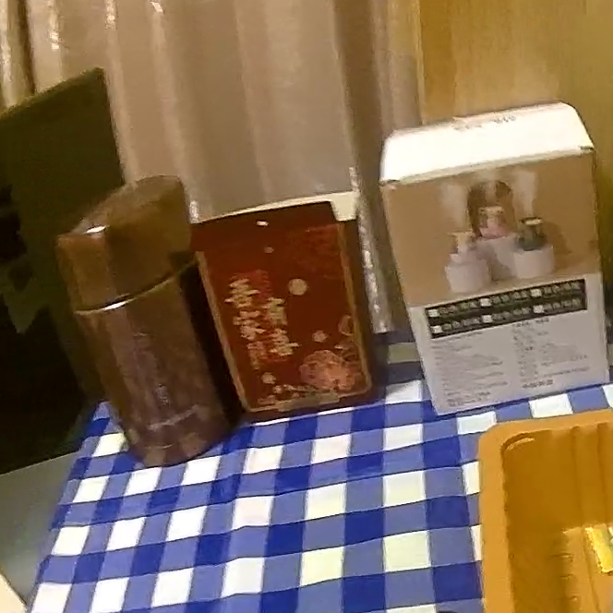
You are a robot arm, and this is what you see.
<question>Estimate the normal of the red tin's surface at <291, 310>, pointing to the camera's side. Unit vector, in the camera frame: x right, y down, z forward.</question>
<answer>[-0.12, 0.45, -0.88]</answer>
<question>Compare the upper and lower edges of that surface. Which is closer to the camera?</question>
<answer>The upper edge</answer>
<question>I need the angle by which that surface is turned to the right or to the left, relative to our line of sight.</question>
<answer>To the left by 9 degrees</answer>
